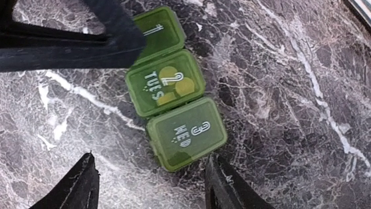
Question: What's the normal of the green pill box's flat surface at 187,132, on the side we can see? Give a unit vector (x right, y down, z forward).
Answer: [0.17, -0.02, -0.99]

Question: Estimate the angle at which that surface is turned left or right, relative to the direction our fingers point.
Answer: 3 degrees right

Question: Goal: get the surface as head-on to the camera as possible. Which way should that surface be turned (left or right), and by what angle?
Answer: Turn it 10 degrees left

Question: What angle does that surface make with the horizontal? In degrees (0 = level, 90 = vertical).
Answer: 7 degrees

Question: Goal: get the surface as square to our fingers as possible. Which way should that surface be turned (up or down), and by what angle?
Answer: Turn it 40 degrees down

